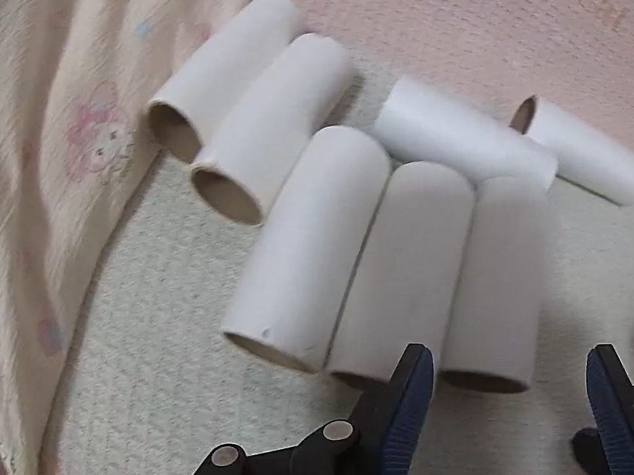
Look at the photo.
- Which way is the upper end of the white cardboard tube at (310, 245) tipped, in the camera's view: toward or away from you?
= Away.
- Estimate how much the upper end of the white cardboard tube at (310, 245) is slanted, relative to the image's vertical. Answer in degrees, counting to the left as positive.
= -23
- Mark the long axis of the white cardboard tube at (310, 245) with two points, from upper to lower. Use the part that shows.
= (365, 134) and (267, 360)
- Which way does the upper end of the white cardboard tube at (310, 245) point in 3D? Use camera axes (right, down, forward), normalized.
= x=0.37, y=-0.81, z=0.45
